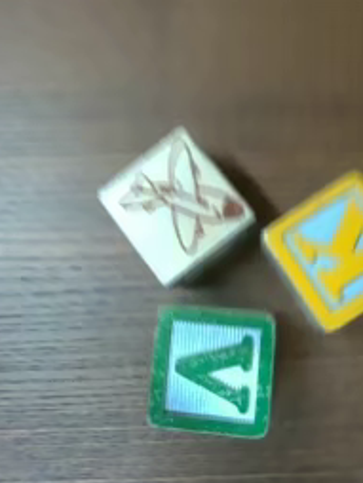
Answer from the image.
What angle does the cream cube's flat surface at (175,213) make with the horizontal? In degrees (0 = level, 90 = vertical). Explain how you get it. Normal (right, down, forward): x=-0.13, y=-0.07, z=-0.99
Up: x=-0.13, y=-0.07, z=-0.99
Result: 0 degrees
